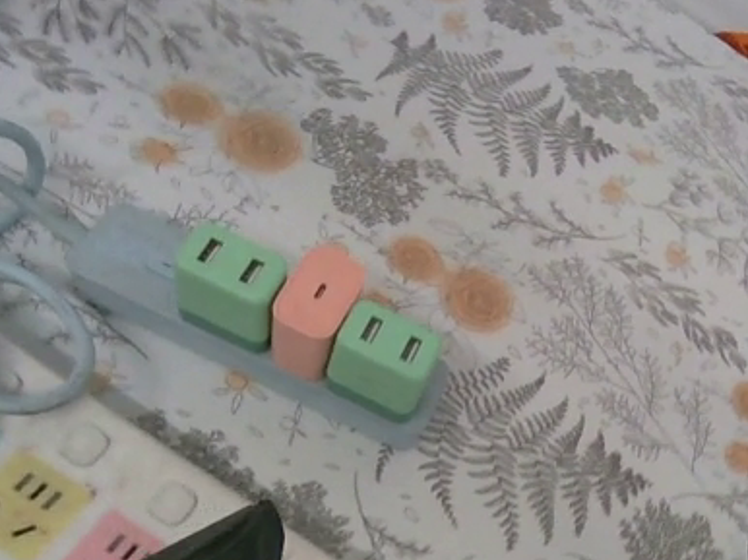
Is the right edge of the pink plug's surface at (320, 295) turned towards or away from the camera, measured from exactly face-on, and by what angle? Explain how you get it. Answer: Normal (right, down, forward): x=0.15, y=-0.53, z=-0.83
Result: 6 degrees away from the camera
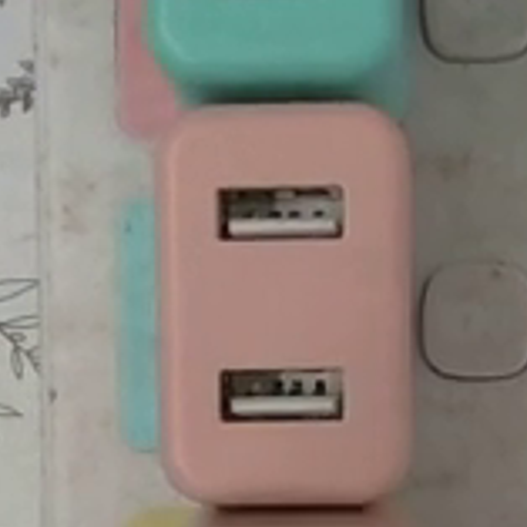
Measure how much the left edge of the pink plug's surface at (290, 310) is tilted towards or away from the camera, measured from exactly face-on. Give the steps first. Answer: Normal (right, down, forward): x=-0.07, y=-0.13, z=-0.99
Result: 3 degrees away from the camera
